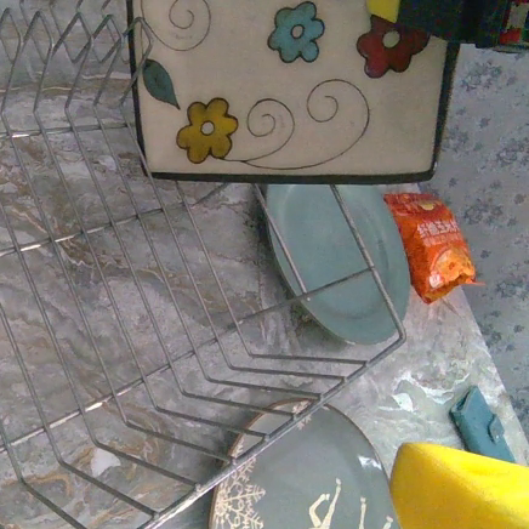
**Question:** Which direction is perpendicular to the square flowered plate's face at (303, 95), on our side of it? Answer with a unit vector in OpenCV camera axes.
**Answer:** (-0.37, 0.24, -0.90)

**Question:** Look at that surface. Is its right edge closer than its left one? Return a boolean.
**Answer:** true

